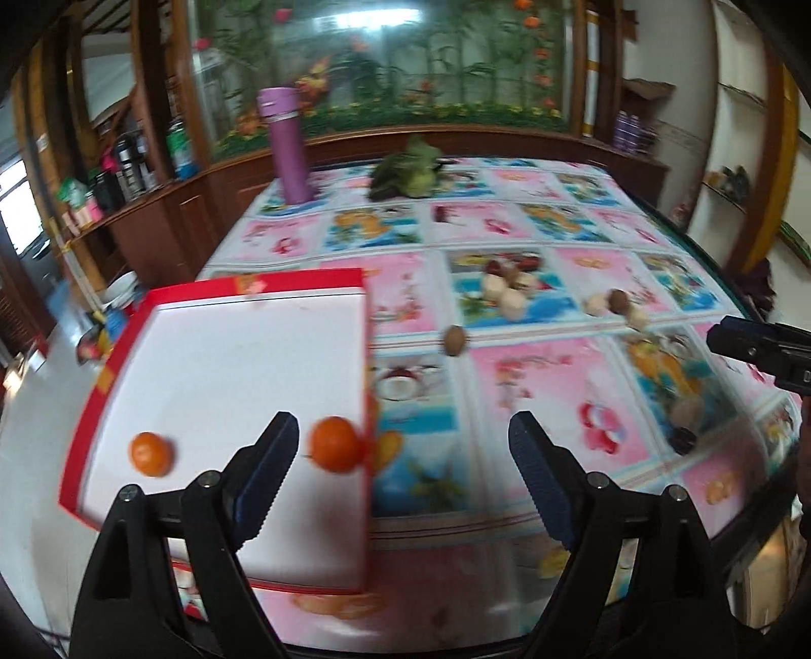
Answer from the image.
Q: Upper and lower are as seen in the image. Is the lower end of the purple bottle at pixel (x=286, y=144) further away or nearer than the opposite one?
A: further away
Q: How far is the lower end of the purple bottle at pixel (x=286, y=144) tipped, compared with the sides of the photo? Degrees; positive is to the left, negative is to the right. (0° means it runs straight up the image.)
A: -10
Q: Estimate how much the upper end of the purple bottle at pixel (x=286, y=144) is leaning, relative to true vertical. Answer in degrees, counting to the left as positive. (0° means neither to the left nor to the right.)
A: -1
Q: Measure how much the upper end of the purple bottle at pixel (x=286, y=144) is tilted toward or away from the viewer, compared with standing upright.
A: 1 degree toward
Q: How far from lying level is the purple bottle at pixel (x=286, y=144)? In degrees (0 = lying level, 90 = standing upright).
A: 89 degrees
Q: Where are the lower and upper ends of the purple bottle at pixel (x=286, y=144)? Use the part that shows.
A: (x=298, y=204) and (x=277, y=85)
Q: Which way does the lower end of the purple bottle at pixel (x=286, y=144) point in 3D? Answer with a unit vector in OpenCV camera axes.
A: (0.03, 0.69, 0.72)
